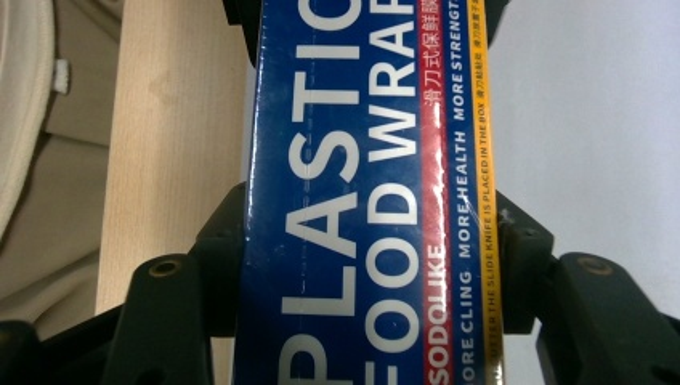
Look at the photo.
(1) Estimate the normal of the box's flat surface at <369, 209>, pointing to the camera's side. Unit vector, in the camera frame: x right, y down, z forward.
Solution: x=-0.02, y=-0.18, z=-0.98
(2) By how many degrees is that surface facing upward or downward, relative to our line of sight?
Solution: up by 8°
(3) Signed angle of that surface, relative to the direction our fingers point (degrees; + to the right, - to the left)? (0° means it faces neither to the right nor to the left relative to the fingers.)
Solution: -2
